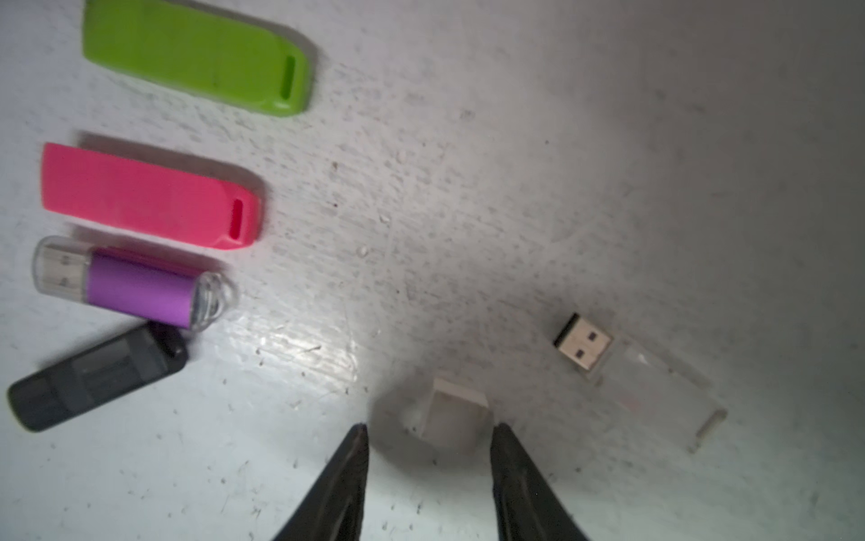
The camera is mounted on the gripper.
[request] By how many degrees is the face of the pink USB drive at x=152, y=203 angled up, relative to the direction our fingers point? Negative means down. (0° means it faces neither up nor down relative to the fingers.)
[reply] 19
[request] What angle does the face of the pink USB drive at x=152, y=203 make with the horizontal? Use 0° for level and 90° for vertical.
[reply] 2 degrees
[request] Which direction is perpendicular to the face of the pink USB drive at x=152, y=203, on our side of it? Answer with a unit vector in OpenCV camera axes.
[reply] (-0.01, 0.14, -0.99)
